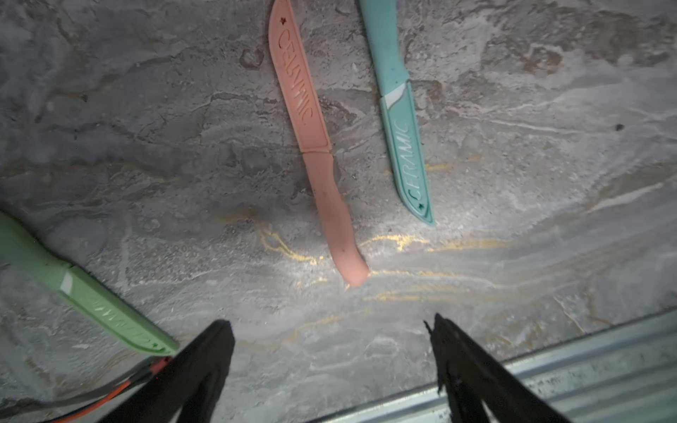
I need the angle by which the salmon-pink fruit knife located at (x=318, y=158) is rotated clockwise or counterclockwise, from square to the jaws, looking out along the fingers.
17° counterclockwise
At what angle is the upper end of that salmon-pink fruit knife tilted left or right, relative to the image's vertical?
16° left
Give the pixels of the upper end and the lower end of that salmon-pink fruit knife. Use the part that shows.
(x=272, y=1) and (x=355, y=286)
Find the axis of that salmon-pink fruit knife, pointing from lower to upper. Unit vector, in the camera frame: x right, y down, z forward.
[-0.28, -0.92, -0.28]
